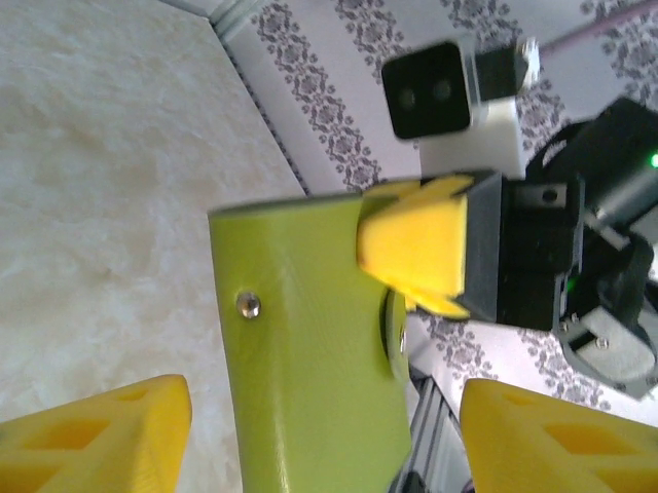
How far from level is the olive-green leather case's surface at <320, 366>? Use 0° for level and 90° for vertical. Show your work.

Normal (right, down, forward): [0.80, -0.01, -0.59]
Up: [0.78, -0.43, -0.45]
Result: 26°

